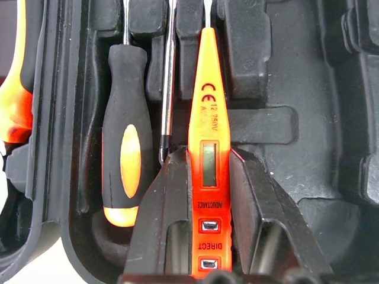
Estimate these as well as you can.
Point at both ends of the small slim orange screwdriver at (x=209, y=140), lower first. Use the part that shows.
(x=212, y=278) and (x=206, y=0)
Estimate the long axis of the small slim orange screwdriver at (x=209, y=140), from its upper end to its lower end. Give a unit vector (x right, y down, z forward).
x=0.01, y=0.99, z=-0.13
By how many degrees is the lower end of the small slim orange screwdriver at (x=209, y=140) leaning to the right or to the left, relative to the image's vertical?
right by 1 deg
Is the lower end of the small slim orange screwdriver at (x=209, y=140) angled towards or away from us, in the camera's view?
towards
